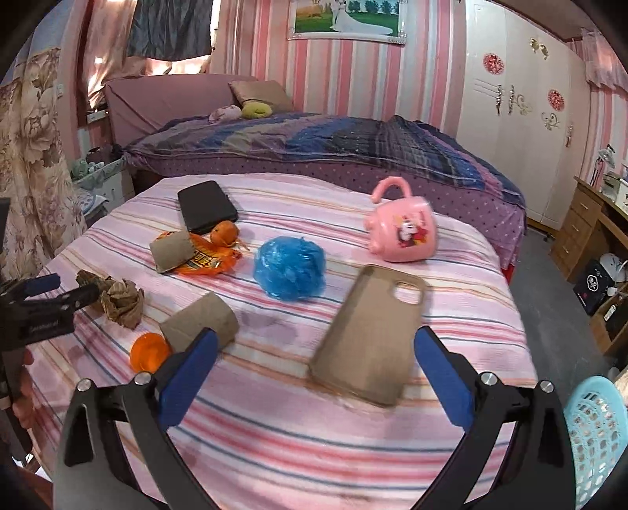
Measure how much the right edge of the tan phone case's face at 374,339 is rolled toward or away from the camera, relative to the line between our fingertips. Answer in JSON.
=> {"direction": "away", "degrees": 1}
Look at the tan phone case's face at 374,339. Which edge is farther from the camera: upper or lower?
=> the upper edge
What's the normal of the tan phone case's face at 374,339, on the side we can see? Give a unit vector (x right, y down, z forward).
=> [0.02, -0.81, -0.59]
